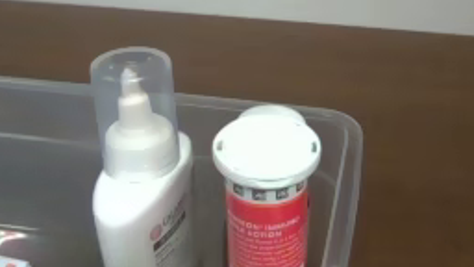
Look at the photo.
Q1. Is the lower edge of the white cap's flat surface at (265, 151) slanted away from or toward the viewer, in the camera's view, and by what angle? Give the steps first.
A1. Normal (right, down, forward): (-0.04, -0.73, -0.68)
Result: toward the viewer by 45 degrees

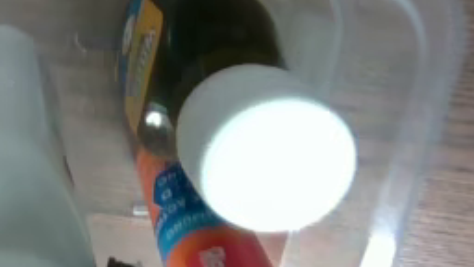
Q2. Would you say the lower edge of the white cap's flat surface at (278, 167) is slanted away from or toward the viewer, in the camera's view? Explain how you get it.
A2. Normal (right, down, forward): (0.25, 0.37, -0.90)
Result: away from the viewer

